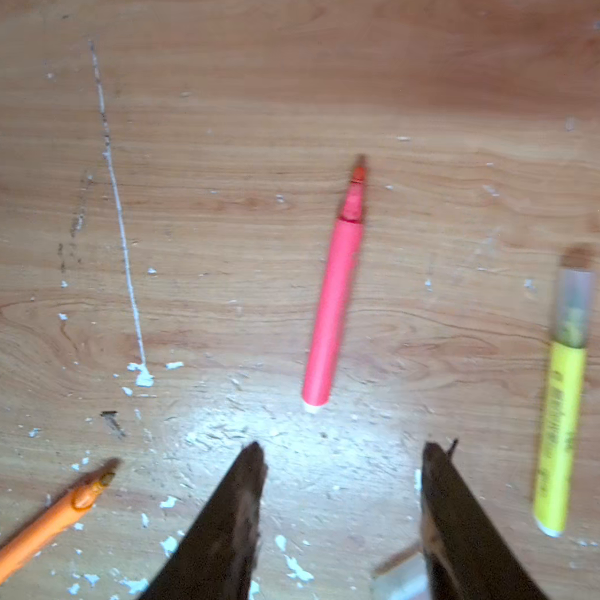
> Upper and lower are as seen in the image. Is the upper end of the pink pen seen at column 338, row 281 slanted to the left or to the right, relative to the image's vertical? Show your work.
Ends: upper column 362, row 156; lower column 312, row 412
Result: to the right
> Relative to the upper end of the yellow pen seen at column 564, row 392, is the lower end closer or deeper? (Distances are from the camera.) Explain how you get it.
Ends: lower column 547, row 534; upper column 578, row 267
Axis, upper to lower (right, down, forward): [-0.02, 0.97, 0.26]
Result: deeper
